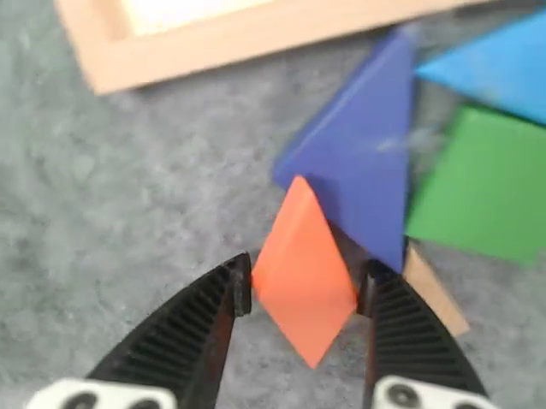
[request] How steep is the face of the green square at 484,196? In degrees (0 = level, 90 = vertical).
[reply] 3°
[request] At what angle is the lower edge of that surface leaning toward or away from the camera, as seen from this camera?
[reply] 29° away from the camera
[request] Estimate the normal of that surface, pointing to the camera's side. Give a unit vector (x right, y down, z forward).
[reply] [-0.13, 0.48, -0.87]
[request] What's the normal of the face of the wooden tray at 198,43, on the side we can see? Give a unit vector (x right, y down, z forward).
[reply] [-0.09, 0.48, -0.88]
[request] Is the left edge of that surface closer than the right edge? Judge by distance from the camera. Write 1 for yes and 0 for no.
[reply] 0
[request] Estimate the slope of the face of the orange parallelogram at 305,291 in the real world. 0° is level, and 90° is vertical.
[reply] 9°
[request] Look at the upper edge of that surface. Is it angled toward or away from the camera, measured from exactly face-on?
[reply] toward the camera
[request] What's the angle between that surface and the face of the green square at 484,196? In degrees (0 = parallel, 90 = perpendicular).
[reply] 12°
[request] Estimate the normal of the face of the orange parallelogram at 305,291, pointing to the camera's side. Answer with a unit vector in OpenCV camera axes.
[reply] [0.06, 0.41, -0.91]
